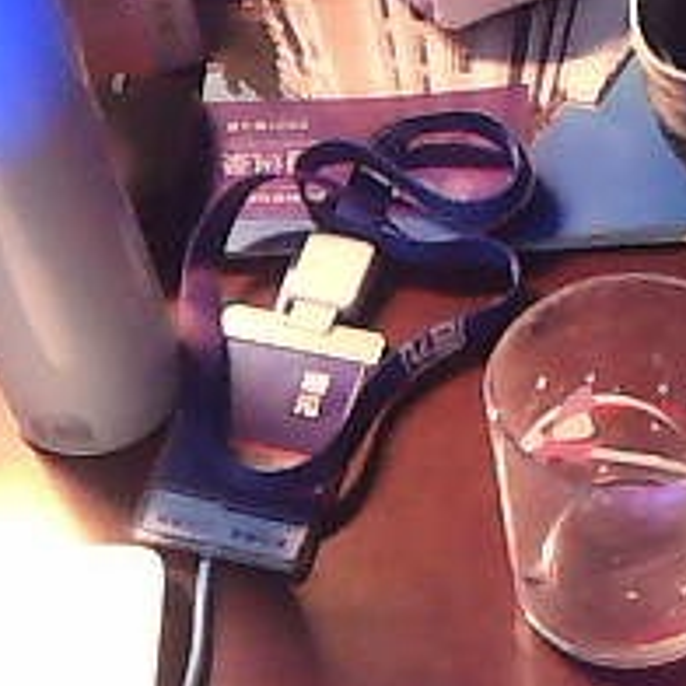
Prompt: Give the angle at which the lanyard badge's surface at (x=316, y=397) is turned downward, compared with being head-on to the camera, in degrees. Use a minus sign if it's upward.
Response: -38

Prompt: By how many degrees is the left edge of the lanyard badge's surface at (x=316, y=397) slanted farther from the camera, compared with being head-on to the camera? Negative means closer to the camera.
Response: 10

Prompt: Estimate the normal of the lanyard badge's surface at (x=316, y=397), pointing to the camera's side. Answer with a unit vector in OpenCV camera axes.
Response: x=-0.12, y=-0.64, z=-0.76

